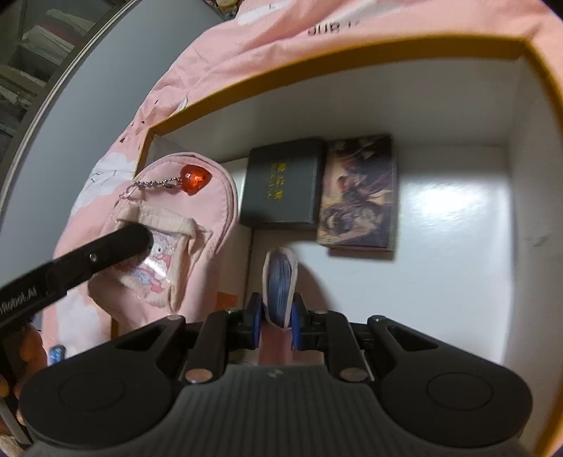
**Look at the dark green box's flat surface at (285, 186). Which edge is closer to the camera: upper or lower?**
the lower edge

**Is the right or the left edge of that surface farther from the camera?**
the left edge

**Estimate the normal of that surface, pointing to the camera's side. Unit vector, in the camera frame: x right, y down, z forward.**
[-0.53, -0.19, -0.83]

